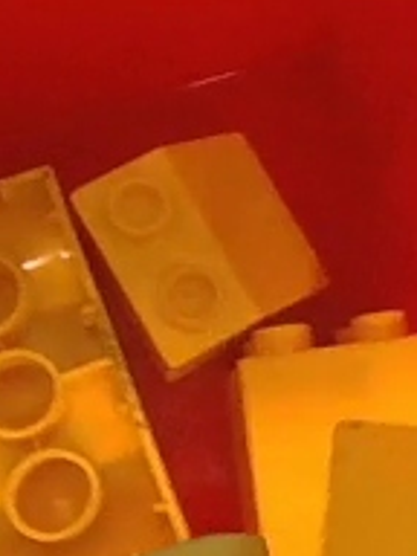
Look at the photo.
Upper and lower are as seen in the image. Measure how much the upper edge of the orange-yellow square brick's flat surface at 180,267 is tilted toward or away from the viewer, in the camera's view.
6 degrees away from the viewer.

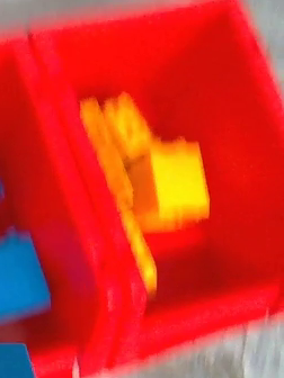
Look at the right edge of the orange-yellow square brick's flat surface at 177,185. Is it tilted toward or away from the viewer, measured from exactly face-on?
Away from the viewer.

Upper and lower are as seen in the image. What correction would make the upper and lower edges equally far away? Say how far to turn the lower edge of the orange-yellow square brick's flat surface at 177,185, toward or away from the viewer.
Turn it 21 degrees away from the viewer.

